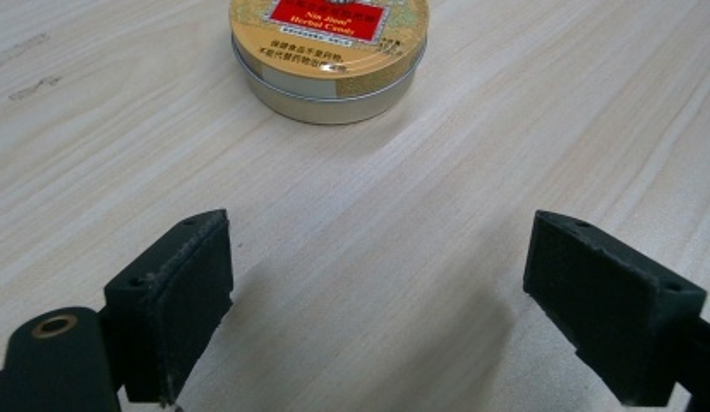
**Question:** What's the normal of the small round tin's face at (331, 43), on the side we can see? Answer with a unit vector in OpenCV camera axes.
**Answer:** x=0.05, y=-0.45, z=-0.89

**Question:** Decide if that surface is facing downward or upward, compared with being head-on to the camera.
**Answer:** Upward

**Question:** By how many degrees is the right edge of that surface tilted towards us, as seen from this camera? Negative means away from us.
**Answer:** 0

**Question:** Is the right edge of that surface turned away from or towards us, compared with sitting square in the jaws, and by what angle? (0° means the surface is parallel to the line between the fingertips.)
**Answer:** 2° away from us

